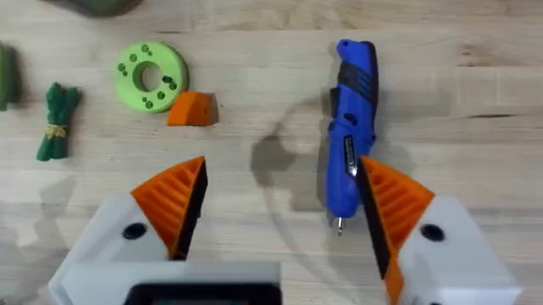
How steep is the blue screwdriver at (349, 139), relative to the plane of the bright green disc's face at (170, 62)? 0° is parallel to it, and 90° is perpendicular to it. 3°
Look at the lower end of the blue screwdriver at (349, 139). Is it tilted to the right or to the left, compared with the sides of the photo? left
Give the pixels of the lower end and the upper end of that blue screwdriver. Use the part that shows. (333, 234) and (366, 40)
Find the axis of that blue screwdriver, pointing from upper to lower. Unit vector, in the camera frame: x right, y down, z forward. x=-0.16, y=0.99, z=0.05
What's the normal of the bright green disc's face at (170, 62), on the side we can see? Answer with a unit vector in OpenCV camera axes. x=-0.09, y=0.08, z=-0.99
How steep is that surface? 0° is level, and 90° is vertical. 0°
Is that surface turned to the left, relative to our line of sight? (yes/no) yes
